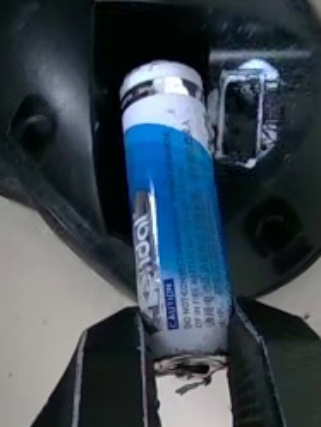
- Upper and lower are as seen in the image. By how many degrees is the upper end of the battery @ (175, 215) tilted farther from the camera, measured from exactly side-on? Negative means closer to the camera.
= 29
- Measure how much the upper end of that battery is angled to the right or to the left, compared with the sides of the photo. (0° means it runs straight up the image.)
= Left by 7°
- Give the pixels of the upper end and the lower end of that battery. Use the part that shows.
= (155, 62) and (193, 363)
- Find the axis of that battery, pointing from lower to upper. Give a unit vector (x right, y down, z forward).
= (-0.10, -0.87, 0.47)
